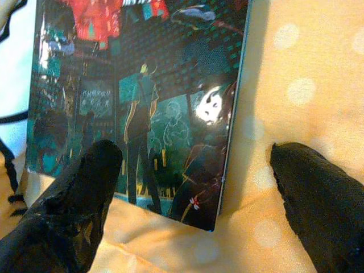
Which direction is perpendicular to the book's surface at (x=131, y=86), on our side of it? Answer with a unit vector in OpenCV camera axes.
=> x=-0.49, y=0.02, z=-0.87
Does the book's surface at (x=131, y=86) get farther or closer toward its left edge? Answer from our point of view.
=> Farther
